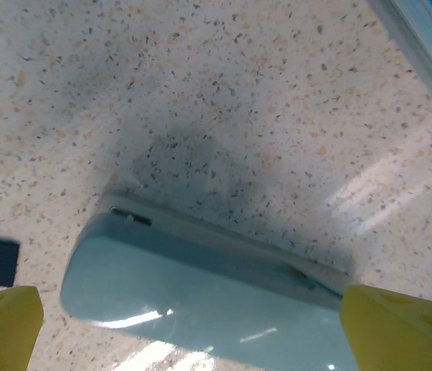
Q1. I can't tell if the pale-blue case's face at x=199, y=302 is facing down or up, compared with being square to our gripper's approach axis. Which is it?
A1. Up

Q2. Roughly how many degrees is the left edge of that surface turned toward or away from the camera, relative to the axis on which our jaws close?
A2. 4° toward

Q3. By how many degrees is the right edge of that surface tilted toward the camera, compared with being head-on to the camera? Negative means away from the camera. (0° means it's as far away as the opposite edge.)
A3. -7

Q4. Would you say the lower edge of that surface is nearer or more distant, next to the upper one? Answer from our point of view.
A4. More distant

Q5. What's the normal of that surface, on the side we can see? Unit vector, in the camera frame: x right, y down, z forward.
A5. (0.16, 0.16, -0.97)

